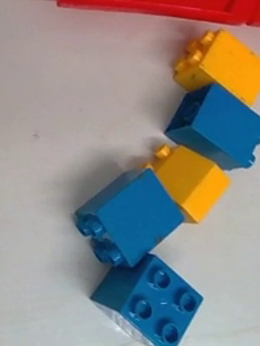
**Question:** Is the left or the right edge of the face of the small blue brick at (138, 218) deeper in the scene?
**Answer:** right

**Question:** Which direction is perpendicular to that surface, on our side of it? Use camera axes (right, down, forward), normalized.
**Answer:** (0.39, -0.09, -0.92)

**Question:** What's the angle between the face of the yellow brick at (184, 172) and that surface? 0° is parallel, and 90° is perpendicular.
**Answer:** 41°

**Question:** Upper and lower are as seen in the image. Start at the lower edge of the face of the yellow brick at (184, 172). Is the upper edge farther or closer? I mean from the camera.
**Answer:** farther

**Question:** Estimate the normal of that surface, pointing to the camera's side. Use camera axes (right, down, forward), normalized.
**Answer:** (-0.17, -0.49, -0.85)

